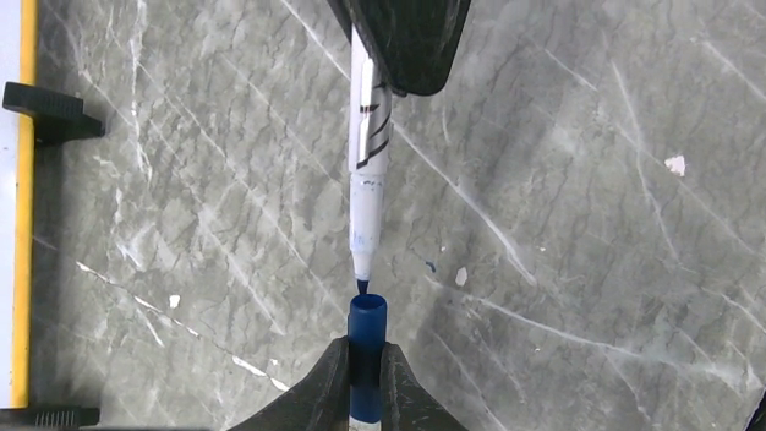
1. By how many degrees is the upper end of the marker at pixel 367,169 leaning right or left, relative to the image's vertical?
right by 2 degrees
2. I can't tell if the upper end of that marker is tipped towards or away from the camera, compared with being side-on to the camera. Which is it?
towards the camera
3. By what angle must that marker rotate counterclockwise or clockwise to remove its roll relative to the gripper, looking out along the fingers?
turn it counterclockwise by 3 degrees
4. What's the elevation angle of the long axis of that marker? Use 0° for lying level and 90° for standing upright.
29 degrees
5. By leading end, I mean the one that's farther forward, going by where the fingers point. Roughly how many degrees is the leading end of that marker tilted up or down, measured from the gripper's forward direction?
up by 64 degrees
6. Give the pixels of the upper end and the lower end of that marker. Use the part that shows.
372,29 and 363,293
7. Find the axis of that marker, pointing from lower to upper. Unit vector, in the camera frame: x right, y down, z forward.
(0.05, -0.97, -0.25)
